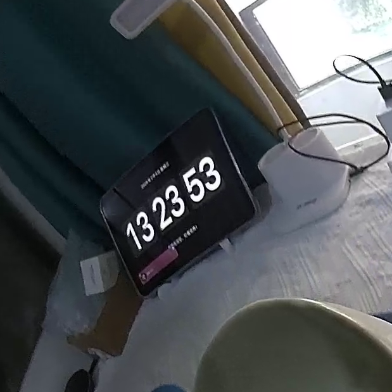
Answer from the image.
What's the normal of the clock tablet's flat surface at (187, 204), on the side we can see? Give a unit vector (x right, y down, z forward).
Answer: x=-0.52, y=0.08, z=-0.85
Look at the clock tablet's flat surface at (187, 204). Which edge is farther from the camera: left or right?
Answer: left
